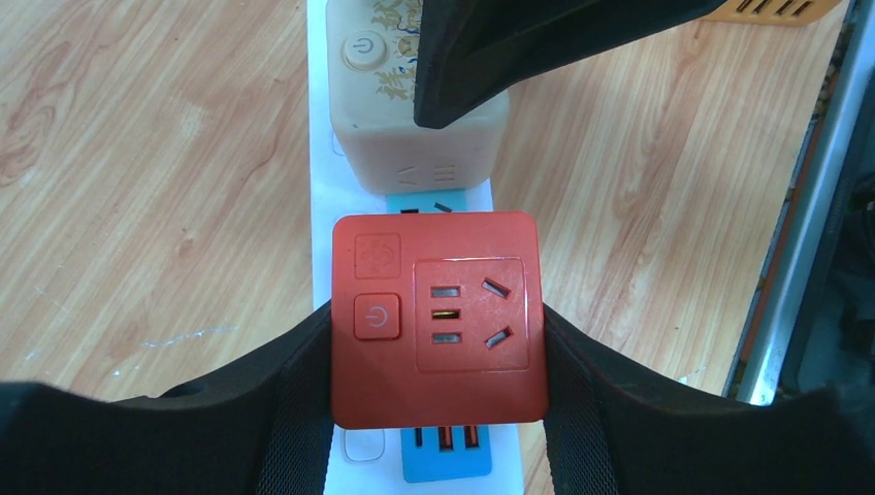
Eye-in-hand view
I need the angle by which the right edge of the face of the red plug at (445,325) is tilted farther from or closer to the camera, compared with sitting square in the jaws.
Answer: 2° farther
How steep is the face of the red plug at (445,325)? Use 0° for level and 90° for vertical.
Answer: 4°
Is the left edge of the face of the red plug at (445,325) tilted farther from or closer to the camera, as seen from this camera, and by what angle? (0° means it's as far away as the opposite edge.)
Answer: 2° closer
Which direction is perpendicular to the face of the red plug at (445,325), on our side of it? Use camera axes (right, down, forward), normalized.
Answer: x=0.02, y=-0.15, z=-0.99
